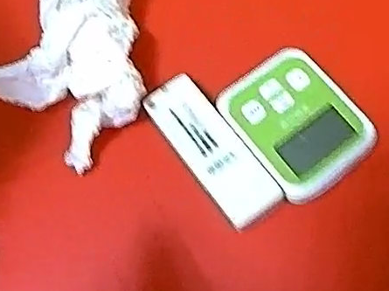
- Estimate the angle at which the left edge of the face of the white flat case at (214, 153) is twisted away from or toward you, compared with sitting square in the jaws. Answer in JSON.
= {"direction": "away", "degrees": 9}
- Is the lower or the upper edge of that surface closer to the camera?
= the lower edge
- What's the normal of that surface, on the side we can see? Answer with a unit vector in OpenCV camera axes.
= [-0.16, -0.34, -0.92]
